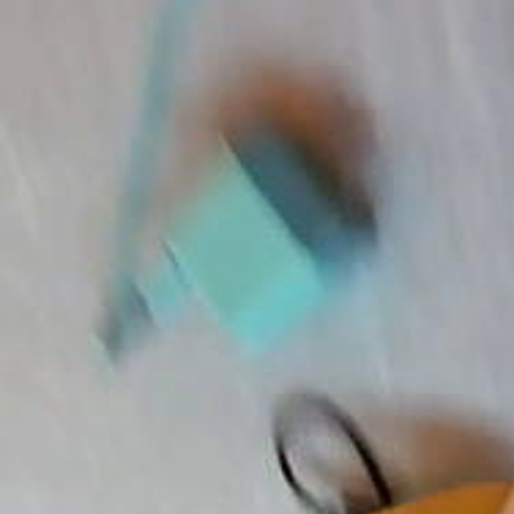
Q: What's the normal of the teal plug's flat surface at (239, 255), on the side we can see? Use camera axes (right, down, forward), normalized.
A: (-0.46, 0.07, -0.89)
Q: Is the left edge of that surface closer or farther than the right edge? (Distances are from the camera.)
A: farther
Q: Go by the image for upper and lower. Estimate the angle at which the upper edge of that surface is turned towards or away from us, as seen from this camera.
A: towards us by 5°
